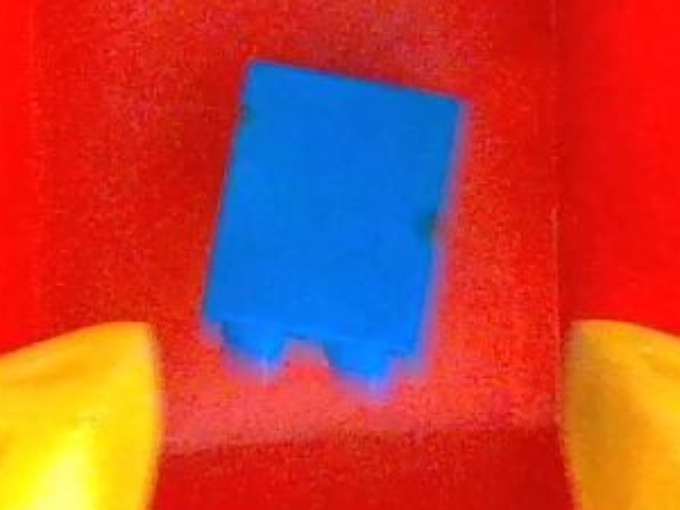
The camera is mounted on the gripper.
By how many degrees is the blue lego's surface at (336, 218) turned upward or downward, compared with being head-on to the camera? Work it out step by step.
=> Normal (right, down, forward): [0.00, 0.14, -0.99]
Result: 6° down.
